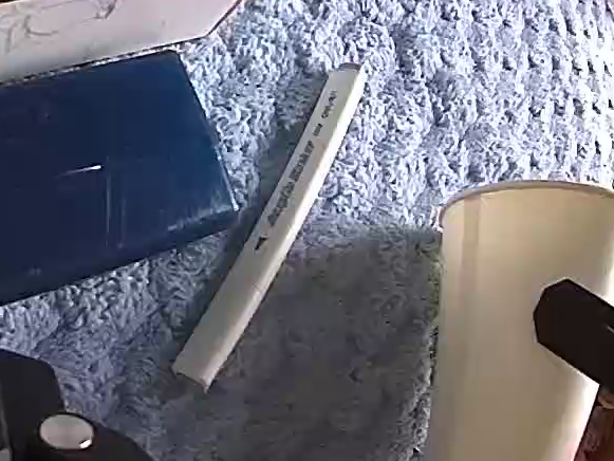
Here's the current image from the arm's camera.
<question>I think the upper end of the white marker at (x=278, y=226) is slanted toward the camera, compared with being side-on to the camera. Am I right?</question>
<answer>no</answer>
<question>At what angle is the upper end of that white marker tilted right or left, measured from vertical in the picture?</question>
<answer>28° right</answer>
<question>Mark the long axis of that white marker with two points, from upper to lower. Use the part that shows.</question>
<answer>(x=356, y=64) and (x=185, y=381)</answer>
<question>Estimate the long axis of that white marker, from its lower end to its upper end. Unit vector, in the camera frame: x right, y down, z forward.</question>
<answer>(0.41, -0.77, 0.49)</answer>
